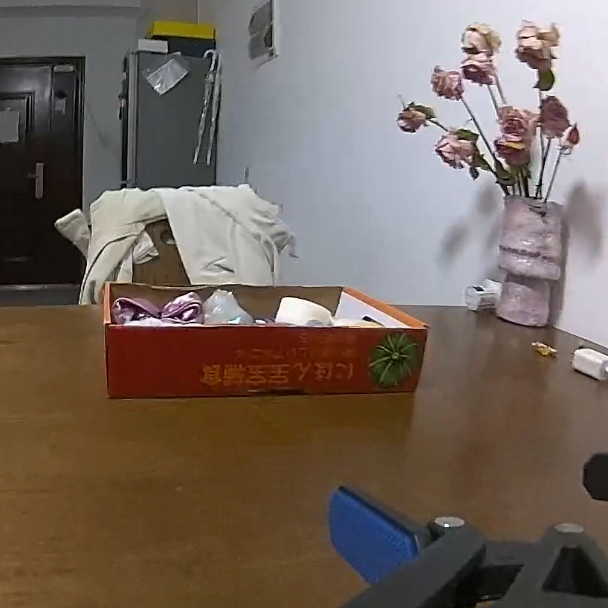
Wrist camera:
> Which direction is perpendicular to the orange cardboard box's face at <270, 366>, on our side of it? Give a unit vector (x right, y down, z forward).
[0.33, 0.26, -0.91]
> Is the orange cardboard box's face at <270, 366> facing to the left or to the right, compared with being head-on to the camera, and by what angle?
17 degrees right
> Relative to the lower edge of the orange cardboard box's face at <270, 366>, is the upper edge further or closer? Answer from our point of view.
closer
